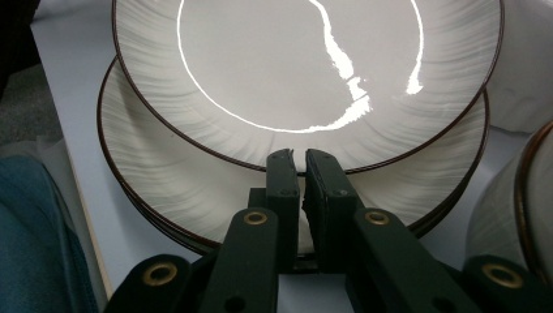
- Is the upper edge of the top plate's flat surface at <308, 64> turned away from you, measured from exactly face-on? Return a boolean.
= True
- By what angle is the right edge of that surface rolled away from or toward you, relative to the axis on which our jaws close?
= 0 degrees
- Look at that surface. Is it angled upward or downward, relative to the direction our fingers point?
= Up
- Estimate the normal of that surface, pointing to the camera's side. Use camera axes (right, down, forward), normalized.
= [0.01, -0.25, -0.97]
